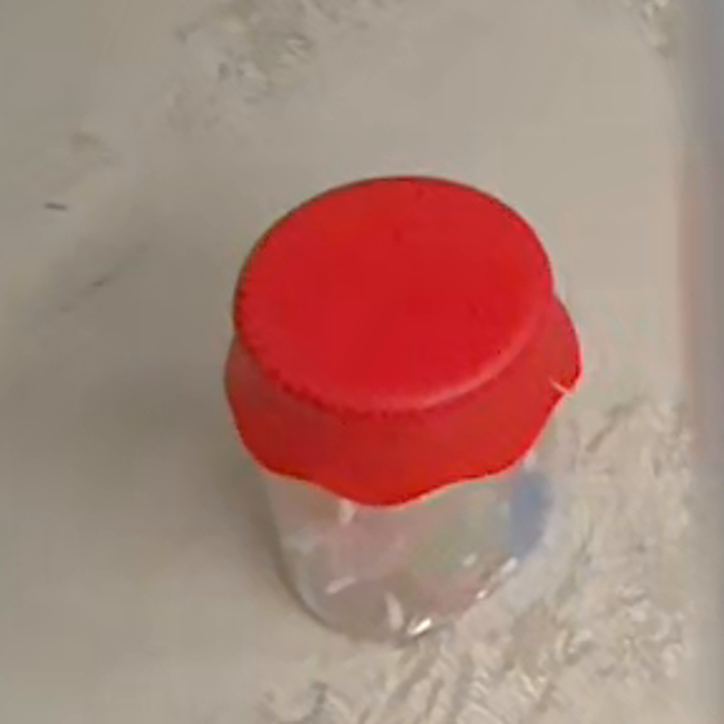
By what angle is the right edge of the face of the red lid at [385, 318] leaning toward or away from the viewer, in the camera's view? Toward by 5°.
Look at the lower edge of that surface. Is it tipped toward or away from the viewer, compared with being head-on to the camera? Toward.
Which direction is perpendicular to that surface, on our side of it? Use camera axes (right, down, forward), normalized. (-0.08, -0.57, -0.82)
